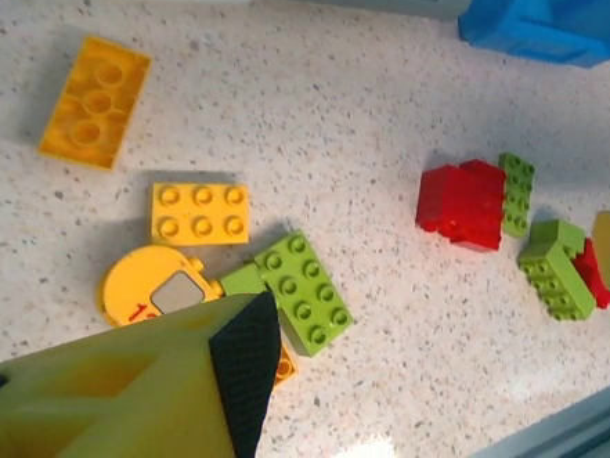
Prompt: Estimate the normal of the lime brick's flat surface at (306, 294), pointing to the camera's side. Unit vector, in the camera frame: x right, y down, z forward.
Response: (0.40, -0.11, -0.91)

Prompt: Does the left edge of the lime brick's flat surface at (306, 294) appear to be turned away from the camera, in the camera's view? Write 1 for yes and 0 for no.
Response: 0

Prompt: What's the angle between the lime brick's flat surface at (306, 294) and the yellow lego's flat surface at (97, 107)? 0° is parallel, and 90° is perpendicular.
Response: 2 deg

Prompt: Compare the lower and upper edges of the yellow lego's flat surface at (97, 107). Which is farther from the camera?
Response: the upper edge

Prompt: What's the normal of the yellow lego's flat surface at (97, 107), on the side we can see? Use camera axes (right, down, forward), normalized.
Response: (0.42, -0.09, -0.90)

